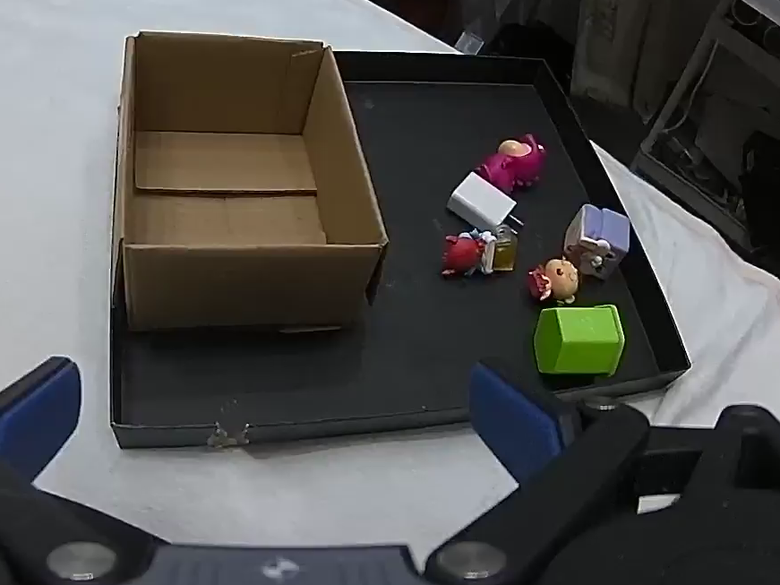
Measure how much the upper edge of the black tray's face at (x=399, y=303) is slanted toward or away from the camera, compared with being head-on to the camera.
away from the camera by 33°
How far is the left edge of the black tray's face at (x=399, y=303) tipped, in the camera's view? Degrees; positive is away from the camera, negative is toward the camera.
-17
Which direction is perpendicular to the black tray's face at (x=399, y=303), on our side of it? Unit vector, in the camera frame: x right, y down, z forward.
x=0.24, y=-0.54, z=-0.81
